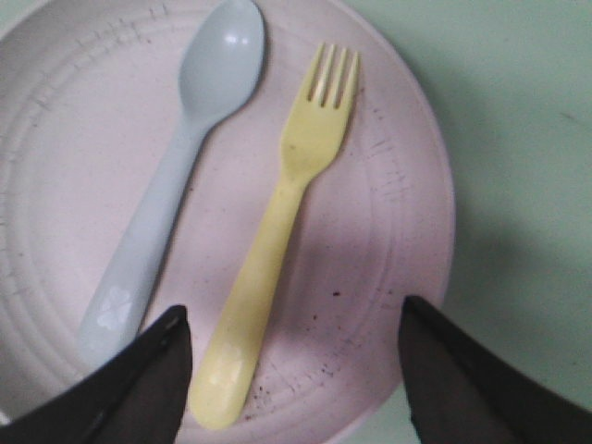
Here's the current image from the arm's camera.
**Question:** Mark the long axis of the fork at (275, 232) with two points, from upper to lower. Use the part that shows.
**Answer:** (343, 47) and (203, 427)

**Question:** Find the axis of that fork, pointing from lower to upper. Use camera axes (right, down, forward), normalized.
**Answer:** (0.34, -0.94, 0.08)

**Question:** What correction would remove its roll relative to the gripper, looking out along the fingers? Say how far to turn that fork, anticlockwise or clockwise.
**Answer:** turn it anticlockwise by 24°

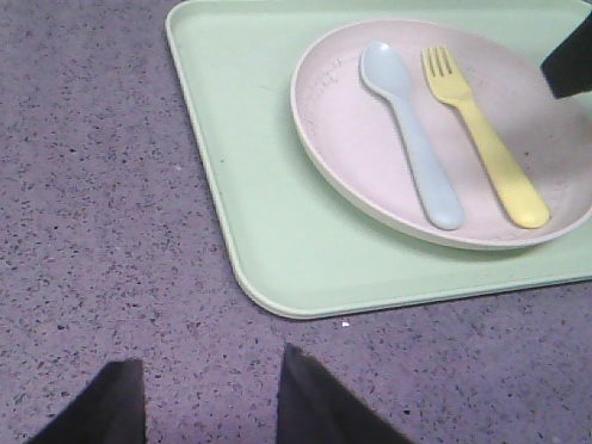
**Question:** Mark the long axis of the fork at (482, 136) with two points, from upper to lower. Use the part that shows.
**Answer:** (428, 47) and (538, 227)

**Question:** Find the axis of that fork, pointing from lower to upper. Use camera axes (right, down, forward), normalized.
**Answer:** (-0.22, -0.76, 0.62)

